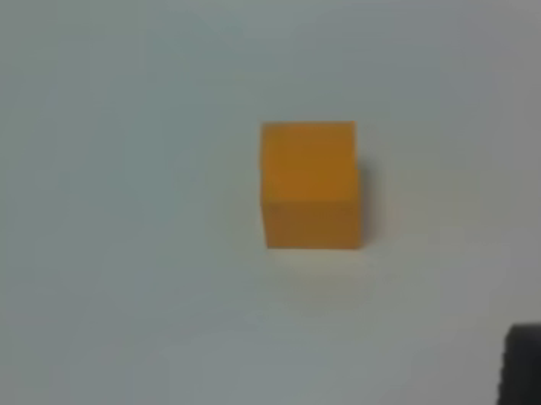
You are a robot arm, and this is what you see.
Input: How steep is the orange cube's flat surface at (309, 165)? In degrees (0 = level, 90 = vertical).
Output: 1 degree.
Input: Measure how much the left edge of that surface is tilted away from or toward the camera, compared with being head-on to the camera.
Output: 2 degrees away from the camera.
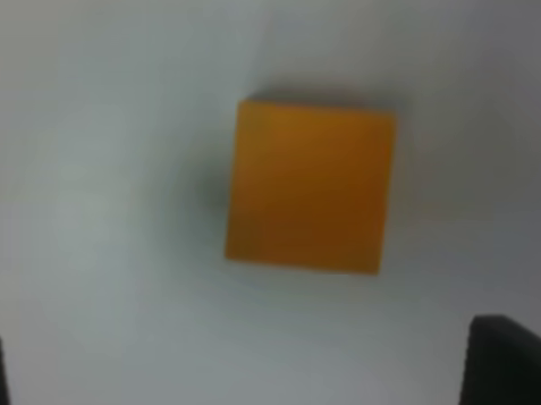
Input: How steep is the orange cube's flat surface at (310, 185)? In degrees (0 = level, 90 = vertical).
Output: 1 degree.
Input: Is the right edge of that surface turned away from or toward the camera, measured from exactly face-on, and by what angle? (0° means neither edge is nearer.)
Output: 3 degrees away from the camera.
